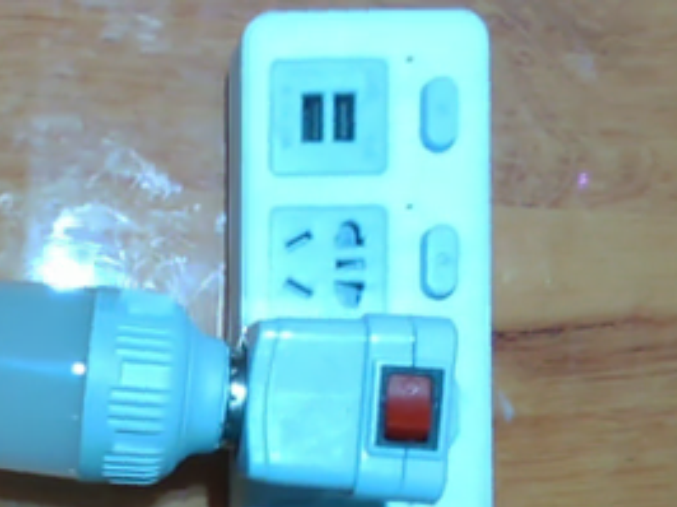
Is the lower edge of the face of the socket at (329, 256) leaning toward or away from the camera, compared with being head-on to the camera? toward the camera
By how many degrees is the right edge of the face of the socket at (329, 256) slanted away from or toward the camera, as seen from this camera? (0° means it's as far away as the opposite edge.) away from the camera by 9°
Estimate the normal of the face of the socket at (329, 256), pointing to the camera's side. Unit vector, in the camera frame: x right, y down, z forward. x=0.17, y=-0.18, z=-0.97
